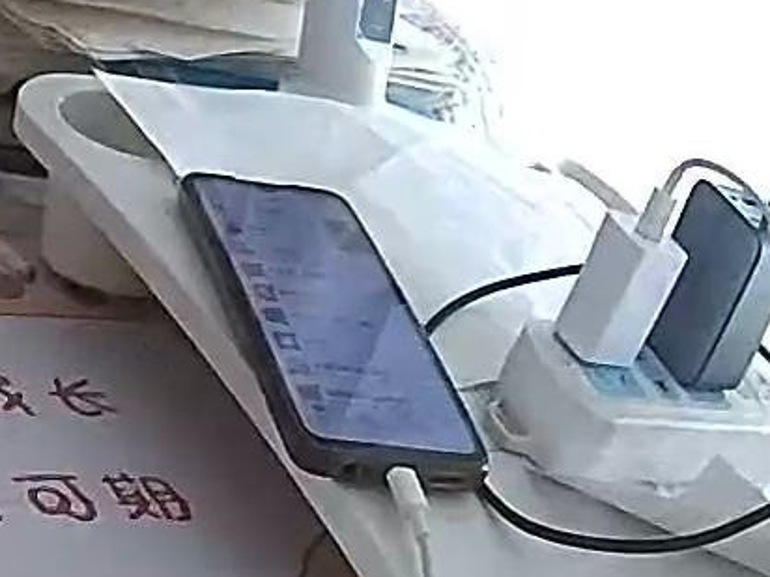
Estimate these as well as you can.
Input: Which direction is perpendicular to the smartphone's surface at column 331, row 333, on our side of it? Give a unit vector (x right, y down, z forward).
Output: [0.32, -0.83, -0.45]
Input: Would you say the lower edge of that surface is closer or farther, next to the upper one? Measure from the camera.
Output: Closer.
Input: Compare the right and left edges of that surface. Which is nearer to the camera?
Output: Left.
